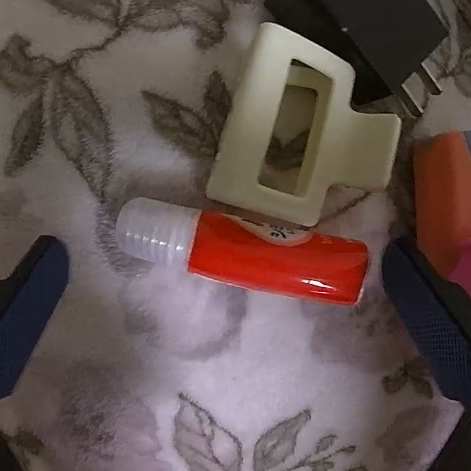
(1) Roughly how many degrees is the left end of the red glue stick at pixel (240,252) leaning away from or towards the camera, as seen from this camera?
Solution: 3° towards
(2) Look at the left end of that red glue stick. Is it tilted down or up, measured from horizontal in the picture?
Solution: up
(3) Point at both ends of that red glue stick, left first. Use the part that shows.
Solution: (118,217) and (364,280)
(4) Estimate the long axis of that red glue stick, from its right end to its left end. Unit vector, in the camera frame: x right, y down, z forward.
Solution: (-0.97, -0.26, -0.02)
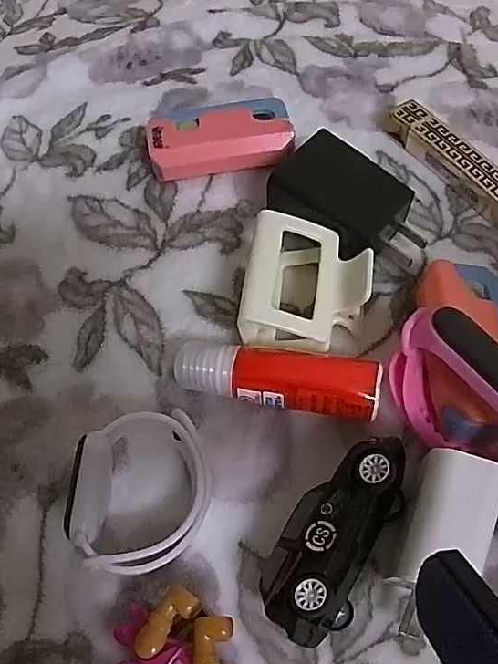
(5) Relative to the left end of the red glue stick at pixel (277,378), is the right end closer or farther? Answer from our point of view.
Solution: closer
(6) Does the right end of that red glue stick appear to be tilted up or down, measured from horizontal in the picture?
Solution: down
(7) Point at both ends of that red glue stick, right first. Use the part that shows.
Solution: (380,396) and (174,361)
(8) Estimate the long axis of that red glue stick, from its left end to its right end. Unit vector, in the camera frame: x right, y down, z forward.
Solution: (0.96, 0.14, -0.23)
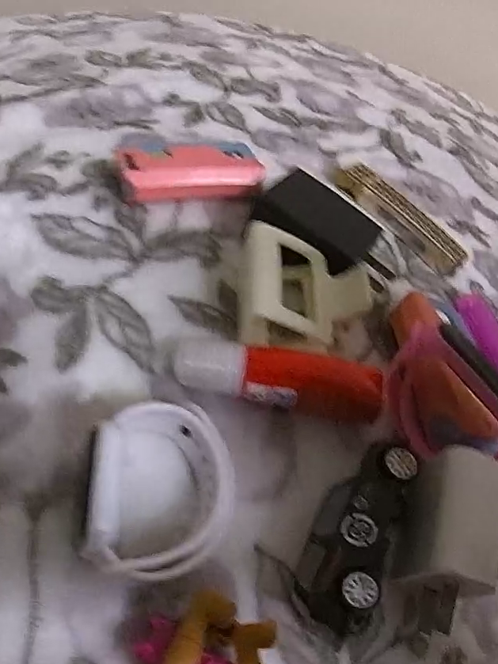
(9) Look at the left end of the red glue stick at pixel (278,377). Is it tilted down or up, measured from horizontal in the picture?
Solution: up
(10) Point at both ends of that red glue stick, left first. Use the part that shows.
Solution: (173,361) and (382,398)
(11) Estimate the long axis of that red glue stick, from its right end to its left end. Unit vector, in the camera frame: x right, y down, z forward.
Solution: (-0.99, -0.13, -0.05)
